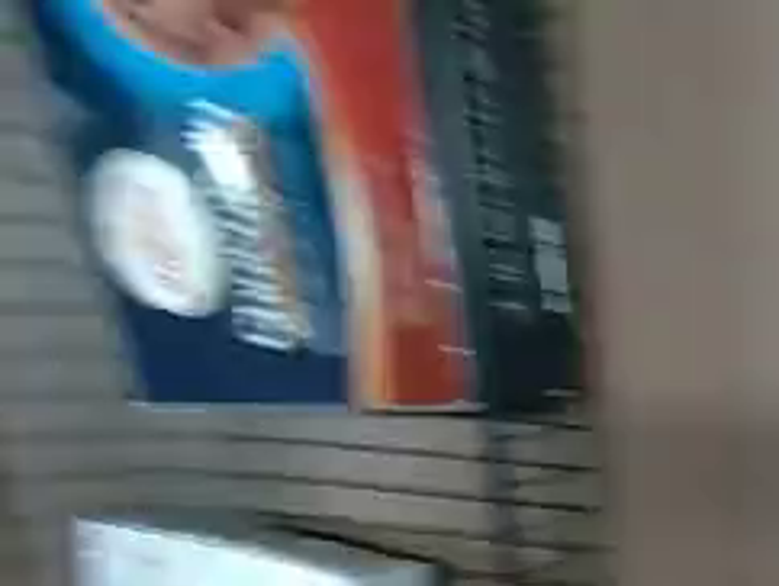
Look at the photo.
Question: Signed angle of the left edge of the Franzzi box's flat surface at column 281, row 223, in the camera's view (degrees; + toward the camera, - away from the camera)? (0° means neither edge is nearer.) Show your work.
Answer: Normal (right, down, forward): x=-0.66, y=0.07, z=-0.75
Result: -44

